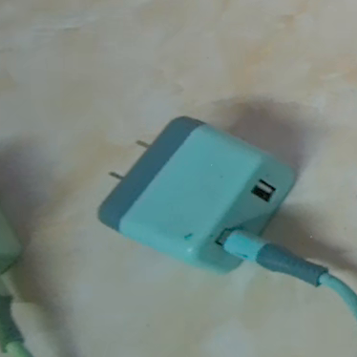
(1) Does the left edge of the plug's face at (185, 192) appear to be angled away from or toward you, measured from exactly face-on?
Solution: away
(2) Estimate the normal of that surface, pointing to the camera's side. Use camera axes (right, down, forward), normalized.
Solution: [-0.53, -0.38, -0.76]
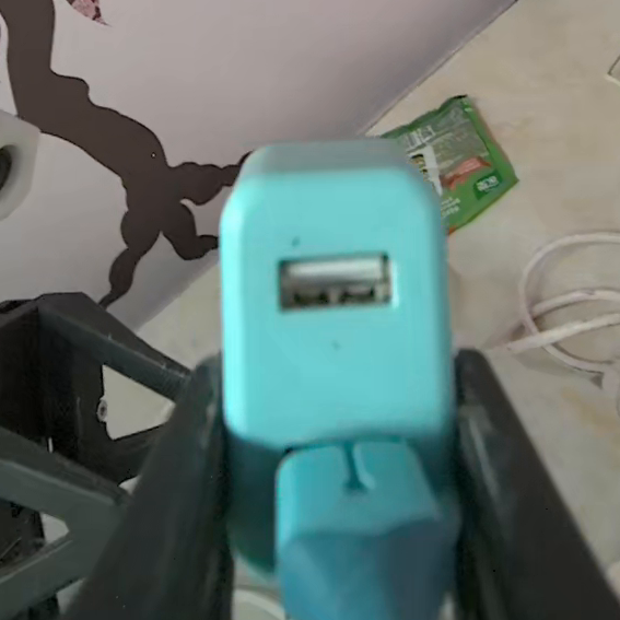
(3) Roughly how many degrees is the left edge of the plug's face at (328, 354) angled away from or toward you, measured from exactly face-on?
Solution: 2° toward
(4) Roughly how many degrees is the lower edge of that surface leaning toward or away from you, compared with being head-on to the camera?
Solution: 19° away
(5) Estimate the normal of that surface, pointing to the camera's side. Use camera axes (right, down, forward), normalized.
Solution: [0.00, 0.28, -0.96]
